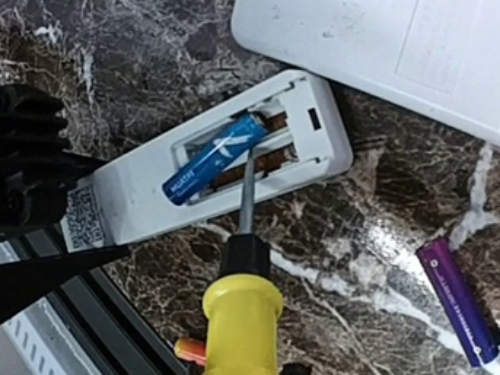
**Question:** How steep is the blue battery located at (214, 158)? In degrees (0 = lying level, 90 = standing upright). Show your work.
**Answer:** Ends: right (259, 118); left (168, 198)
Axis, left to right (right, down, forward): [0.70, -0.57, -0.43]
Up: [-0.57, 0.10, -0.81]
Result: 6°

